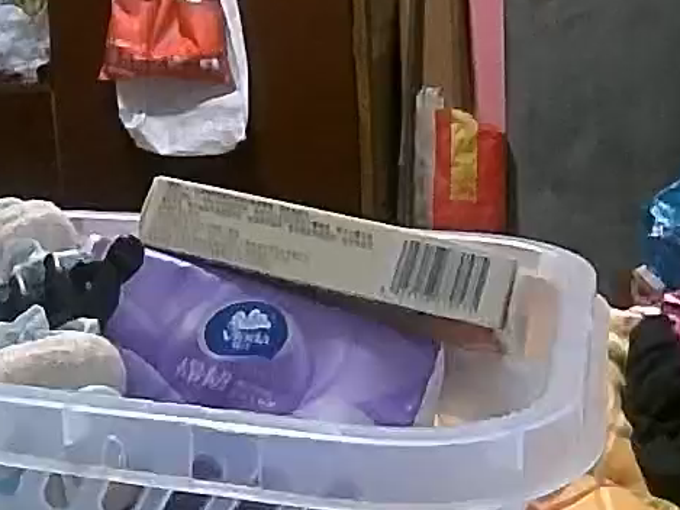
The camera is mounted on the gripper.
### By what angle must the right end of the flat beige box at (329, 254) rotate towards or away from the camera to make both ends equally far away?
Turn it away from the camera by 18 degrees.

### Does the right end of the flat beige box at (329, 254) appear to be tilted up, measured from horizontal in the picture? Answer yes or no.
No.

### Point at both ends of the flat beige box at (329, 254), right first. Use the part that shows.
(515, 300) and (142, 209)

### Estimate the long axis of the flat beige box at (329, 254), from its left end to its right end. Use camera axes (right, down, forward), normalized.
x=0.93, y=0.23, z=-0.30

